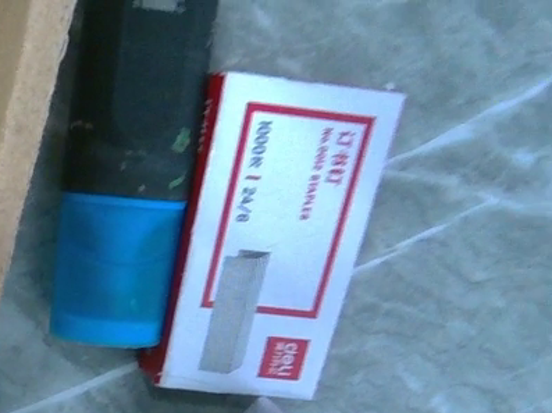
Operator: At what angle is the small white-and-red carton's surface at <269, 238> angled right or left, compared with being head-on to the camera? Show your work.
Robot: Normal (right, down, forward): (0.45, 0.14, -0.88)
Result: 26 degrees right
